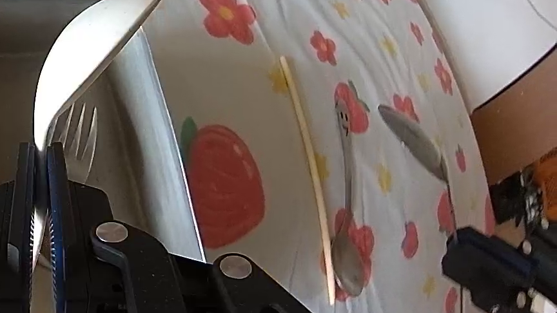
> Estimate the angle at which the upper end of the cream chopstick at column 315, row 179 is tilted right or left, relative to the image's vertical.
11° left
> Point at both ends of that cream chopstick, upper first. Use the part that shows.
column 281, row 55 and column 332, row 305
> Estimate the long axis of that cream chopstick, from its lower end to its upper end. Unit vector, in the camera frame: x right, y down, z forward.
[-0.25, -0.95, 0.17]
